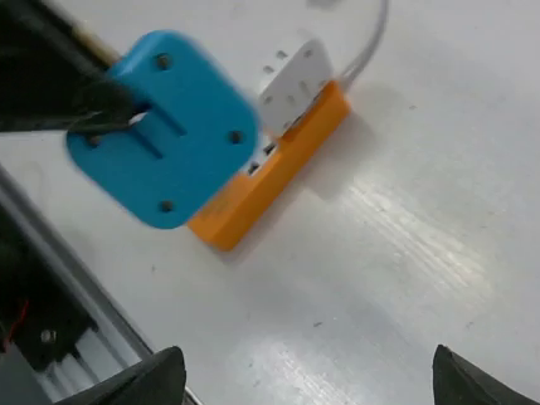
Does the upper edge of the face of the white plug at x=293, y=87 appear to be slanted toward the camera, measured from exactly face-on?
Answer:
yes
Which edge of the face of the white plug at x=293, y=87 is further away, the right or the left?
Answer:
the right edge
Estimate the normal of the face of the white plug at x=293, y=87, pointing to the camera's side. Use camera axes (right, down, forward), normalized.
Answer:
[0.64, 0.57, -0.51]
